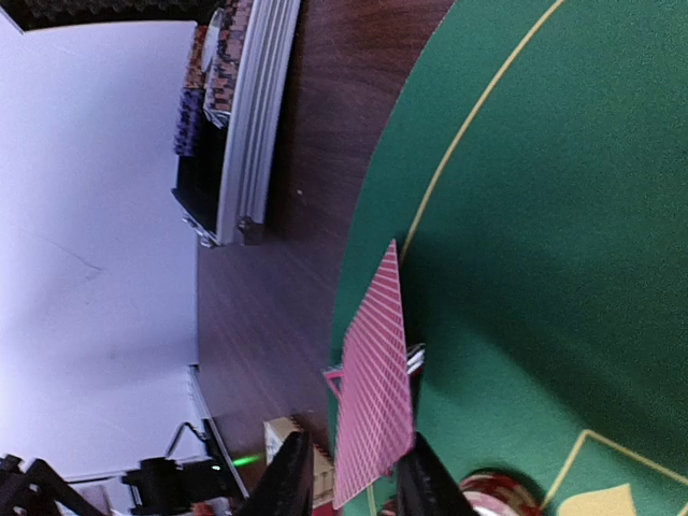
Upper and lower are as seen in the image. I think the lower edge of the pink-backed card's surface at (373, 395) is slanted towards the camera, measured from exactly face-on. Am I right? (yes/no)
Yes
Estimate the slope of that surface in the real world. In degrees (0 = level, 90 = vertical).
31°
